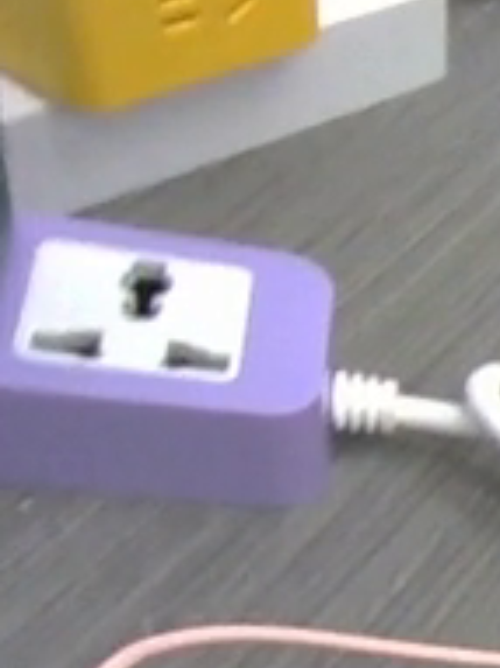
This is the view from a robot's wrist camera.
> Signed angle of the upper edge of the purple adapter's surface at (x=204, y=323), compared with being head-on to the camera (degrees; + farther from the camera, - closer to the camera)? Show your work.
Normal (right, down, forward): (0.01, -0.70, -0.72)
Result: 44
